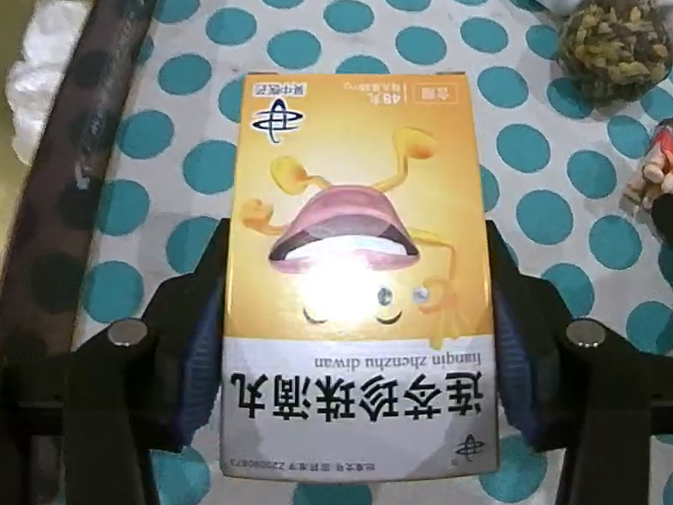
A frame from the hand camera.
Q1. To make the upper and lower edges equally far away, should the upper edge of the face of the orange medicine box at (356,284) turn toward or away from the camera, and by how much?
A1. turn it toward the camera by 9 degrees

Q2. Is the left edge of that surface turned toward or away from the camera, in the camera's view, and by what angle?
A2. away from the camera by 1 degree

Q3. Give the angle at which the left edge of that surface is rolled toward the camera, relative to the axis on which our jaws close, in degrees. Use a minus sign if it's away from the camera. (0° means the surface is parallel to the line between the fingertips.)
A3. -2

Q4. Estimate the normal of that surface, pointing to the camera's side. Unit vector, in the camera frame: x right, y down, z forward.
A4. [-0.05, -0.22, -0.97]

